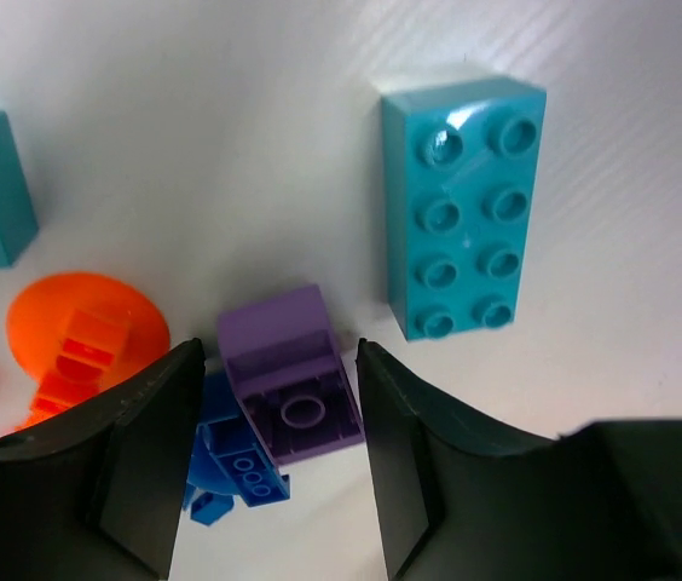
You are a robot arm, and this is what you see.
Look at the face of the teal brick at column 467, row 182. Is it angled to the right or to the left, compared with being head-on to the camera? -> to the right
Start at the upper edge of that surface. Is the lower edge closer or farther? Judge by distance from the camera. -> farther
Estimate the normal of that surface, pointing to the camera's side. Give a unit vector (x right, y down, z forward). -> [0.16, 0.53, -0.83]
